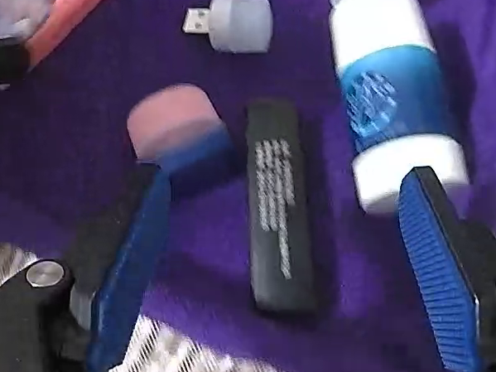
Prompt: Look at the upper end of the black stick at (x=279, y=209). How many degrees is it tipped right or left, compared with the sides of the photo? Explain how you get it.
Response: Ends: upper (x=275, y=100); lower (x=284, y=317)
Result: Left by 2 degrees.

